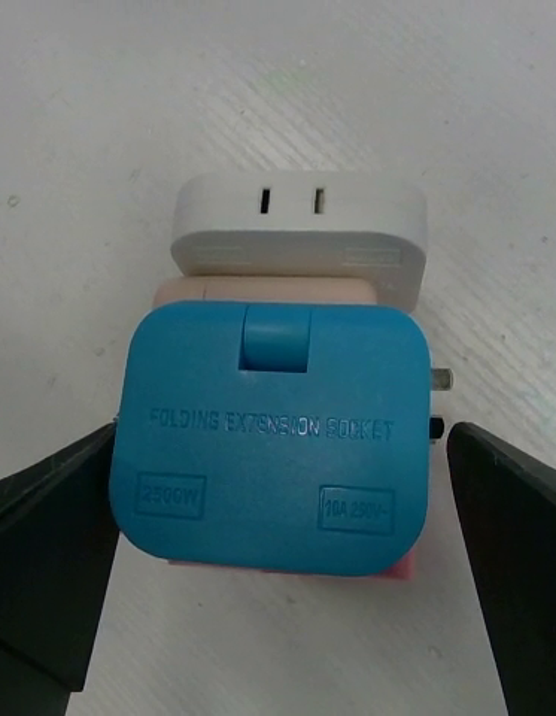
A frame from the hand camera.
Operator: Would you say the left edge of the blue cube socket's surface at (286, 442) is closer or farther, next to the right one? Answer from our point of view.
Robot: farther
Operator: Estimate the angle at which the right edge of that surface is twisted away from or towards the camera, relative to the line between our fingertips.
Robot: 8° towards
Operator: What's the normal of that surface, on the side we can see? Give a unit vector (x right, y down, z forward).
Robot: x=-0.16, y=-0.23, z=-0.96
